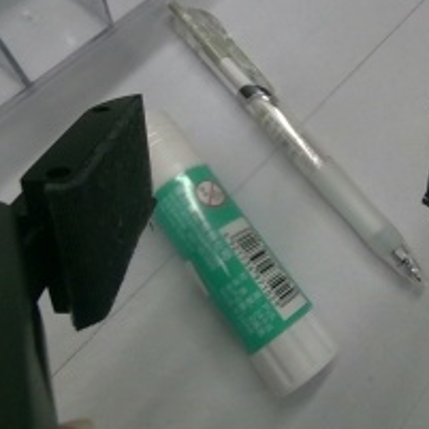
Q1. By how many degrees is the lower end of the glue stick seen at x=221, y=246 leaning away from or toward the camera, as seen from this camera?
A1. Toward by 11 degrees.

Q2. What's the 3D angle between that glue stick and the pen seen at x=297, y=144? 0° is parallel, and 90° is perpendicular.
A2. 6 degrees.

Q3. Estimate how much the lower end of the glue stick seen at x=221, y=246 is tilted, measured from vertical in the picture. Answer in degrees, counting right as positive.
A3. 32

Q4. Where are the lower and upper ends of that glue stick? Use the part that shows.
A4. x=307, y=382 and x=140, y=116

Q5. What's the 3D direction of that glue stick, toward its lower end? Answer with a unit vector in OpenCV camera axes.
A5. [0.52, 0.82, -0.24]

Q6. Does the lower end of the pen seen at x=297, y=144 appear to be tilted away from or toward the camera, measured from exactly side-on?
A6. Toward.

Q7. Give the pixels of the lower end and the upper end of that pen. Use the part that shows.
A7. x=423, y=286 and x=172, y=4

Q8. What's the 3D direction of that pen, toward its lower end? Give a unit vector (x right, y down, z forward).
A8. [0.60, 0.76, -0.23]

